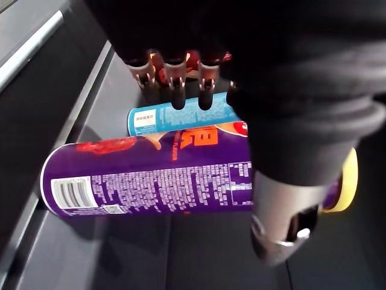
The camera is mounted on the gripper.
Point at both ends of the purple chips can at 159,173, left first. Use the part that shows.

40,189 and 251,161

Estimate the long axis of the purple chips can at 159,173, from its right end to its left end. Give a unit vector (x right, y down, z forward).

x=-0.97, y=0.15, z=0.19

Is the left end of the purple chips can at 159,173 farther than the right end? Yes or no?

yes

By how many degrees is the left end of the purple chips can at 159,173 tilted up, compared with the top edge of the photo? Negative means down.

-8

